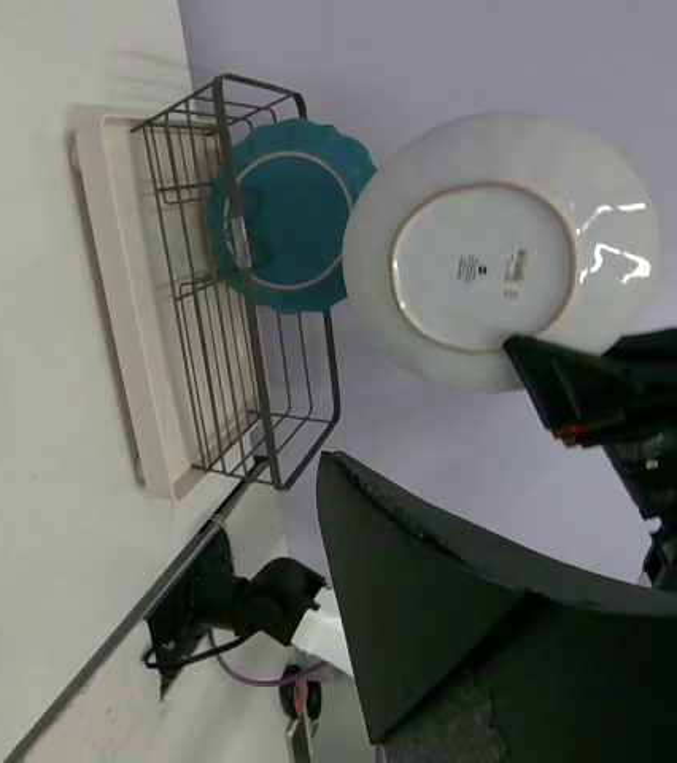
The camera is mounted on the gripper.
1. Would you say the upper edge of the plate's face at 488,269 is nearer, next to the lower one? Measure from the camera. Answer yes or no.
yes
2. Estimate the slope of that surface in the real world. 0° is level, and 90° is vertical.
89 degrees
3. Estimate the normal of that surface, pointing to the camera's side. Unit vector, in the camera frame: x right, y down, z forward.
x=-0.26, y=0.35, z=-0.90
